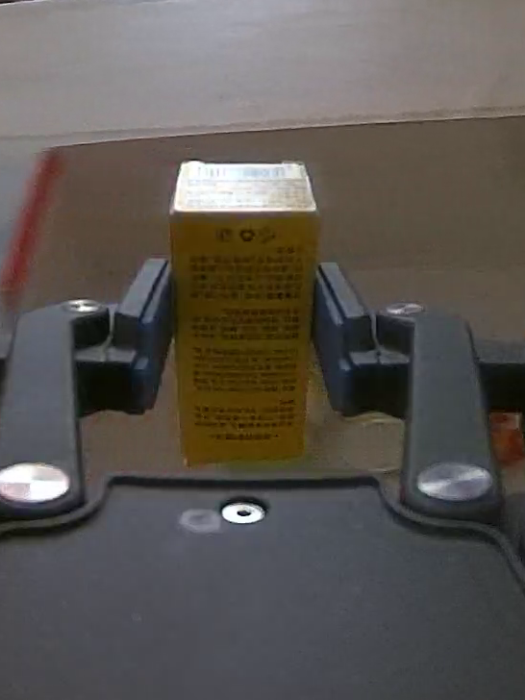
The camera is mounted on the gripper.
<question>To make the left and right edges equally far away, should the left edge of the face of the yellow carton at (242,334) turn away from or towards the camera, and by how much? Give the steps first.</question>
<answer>Normal (right, down, forward): x=-0.03, y=0.58, z=-0.82
Result: Turn it towards the camera by 3°</answer>
